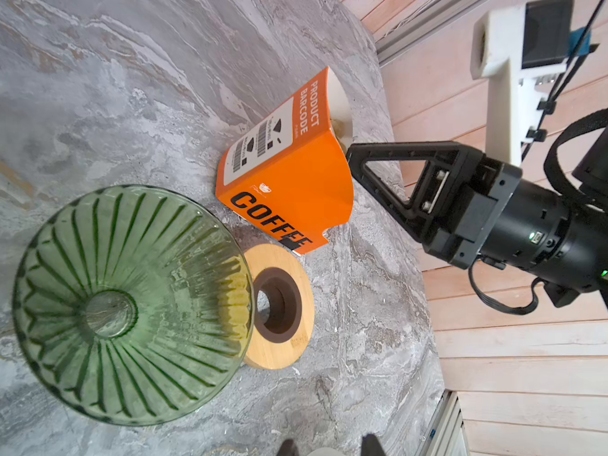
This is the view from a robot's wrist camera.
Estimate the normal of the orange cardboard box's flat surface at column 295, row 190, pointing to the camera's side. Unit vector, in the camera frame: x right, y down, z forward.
x=-0.09, y=0.83, z=-0.55
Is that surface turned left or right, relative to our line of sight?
Left.
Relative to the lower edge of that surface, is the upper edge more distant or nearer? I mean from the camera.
Nearer.
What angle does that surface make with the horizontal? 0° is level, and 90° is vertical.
86°.
